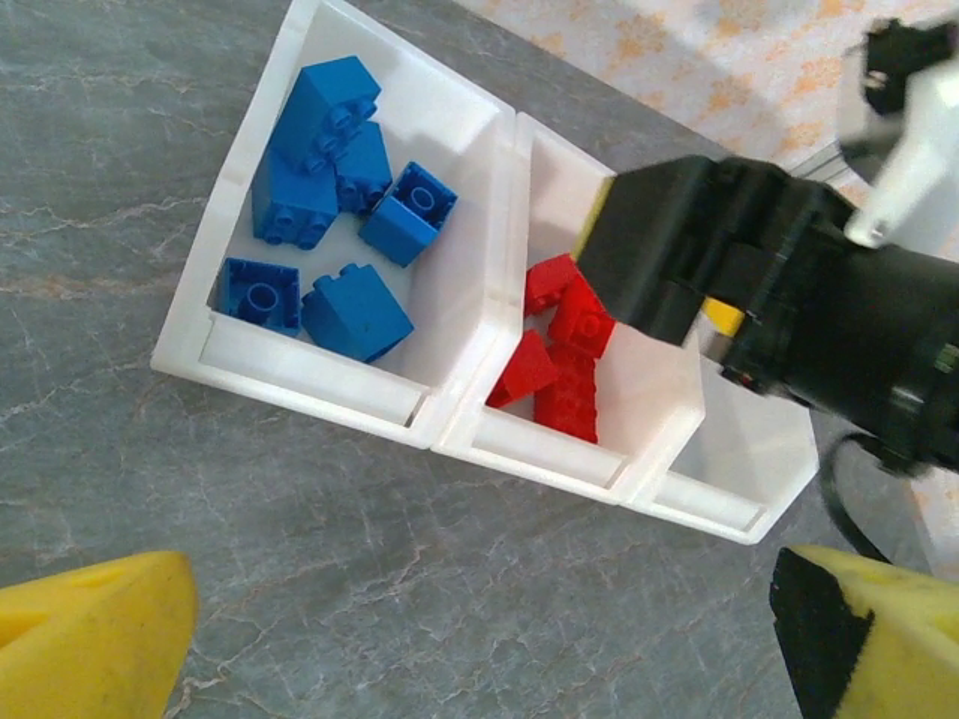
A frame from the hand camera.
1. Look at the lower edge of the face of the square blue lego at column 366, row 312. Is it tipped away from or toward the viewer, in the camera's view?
Toward.
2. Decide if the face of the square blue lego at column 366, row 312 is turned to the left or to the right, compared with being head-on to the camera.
Right.
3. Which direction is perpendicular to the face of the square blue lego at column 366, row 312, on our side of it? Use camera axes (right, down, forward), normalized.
(0.53, -0.35, -0.77)
